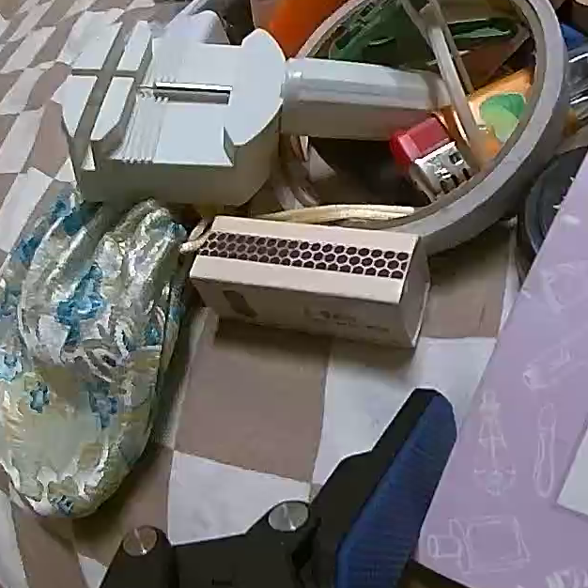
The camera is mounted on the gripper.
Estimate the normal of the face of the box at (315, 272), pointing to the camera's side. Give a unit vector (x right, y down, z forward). x=-0.34, y=-0.51, z=-0.79
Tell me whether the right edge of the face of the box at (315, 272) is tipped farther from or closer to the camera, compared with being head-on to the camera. Closer
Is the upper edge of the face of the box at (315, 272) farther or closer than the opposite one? Farther
